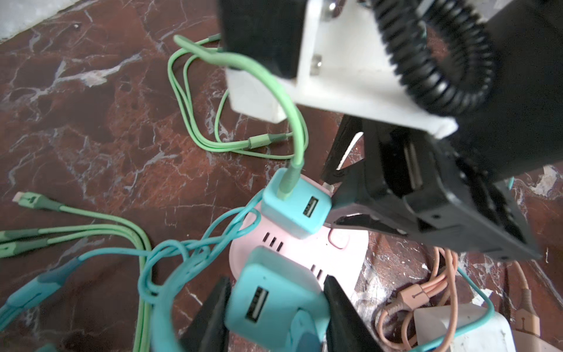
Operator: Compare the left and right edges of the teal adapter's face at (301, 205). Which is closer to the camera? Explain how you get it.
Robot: Normal (right, down, forward): (0.09, -0.28, -0.96)
Result: Left
